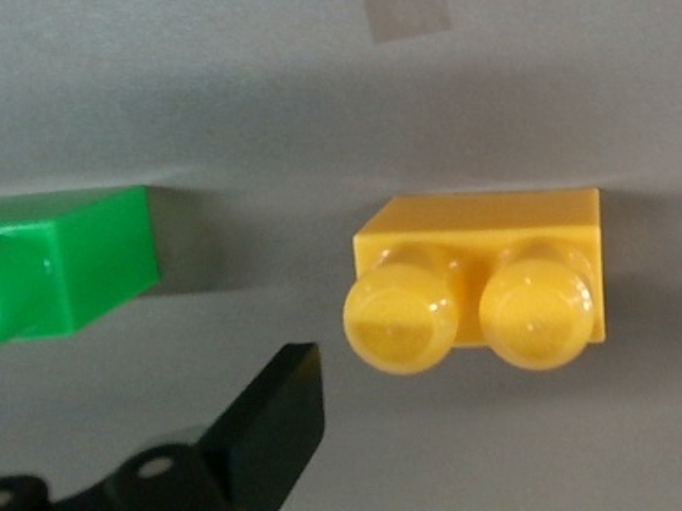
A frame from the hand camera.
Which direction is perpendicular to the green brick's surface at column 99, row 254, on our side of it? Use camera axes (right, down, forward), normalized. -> x=0.94, y=-0.08, z=-0.34
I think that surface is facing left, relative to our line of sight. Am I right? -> No
